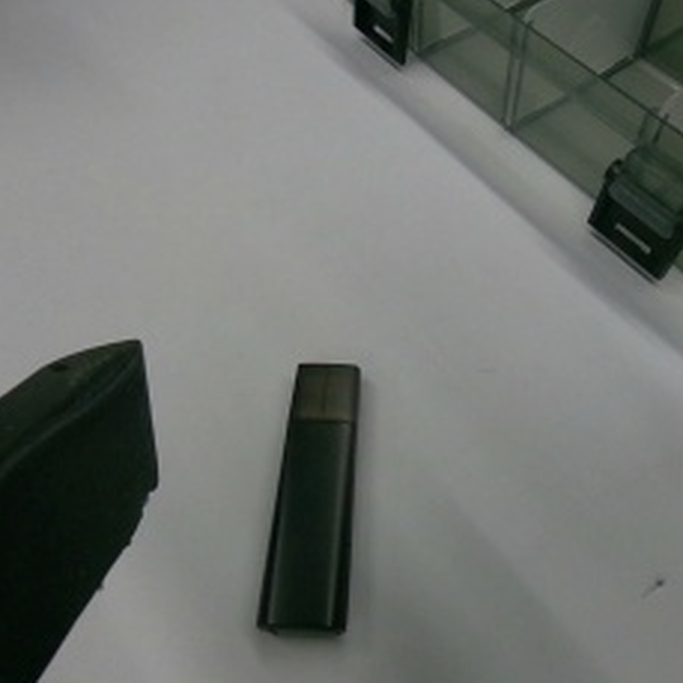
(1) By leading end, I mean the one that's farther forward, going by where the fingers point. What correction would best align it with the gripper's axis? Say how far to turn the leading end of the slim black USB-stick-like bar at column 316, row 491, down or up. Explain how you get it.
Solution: Ends: upper column 330, row 363; lower column 301, row 632
Axis, lower to upper (right, down, forward): x=0.09, y=-0.86, z=0.50
Fingers: x=0.10, y=-0.33, z=0.94
Result: turn it down by 40 degrees
